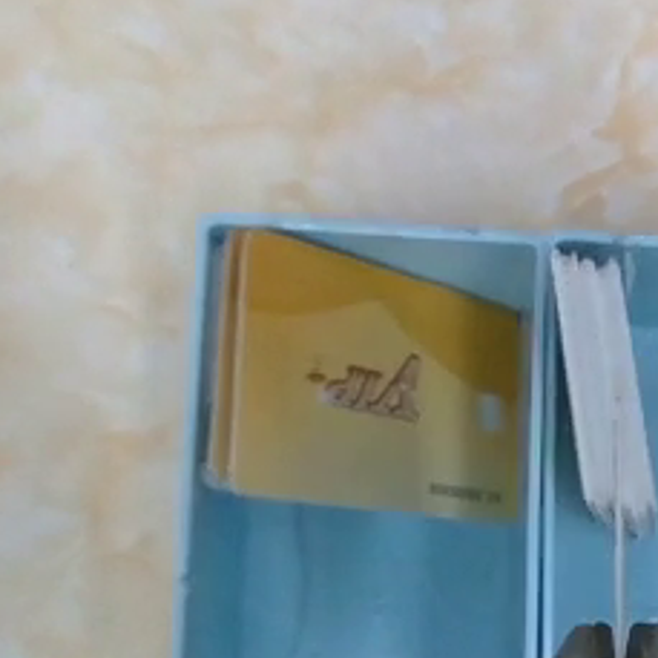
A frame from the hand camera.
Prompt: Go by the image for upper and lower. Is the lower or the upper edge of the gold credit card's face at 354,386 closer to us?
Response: lower

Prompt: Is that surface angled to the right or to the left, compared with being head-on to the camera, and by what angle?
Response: right by 37 deg

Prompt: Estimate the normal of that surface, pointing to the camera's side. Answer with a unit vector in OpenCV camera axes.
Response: (0.59, -0.16, -0.79)

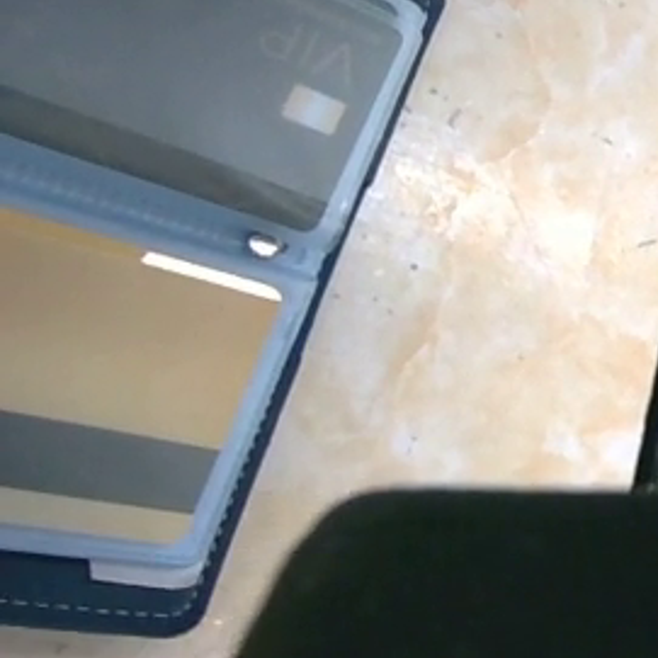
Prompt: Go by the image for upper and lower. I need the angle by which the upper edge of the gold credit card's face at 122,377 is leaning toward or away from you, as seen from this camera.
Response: away by 7 deg

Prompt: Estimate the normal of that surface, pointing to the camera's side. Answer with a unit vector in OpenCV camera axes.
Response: (0.30, -0.15, -0.94)

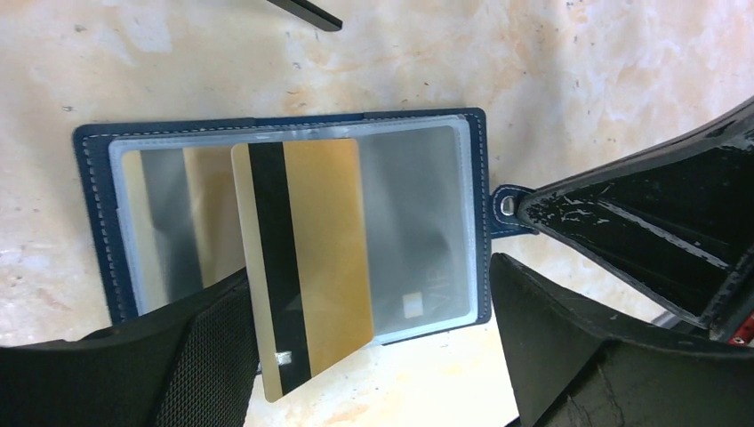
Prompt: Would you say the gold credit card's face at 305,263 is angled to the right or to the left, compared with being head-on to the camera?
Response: right

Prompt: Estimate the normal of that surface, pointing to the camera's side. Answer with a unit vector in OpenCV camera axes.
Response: (0.65, 0.06, -0.75)

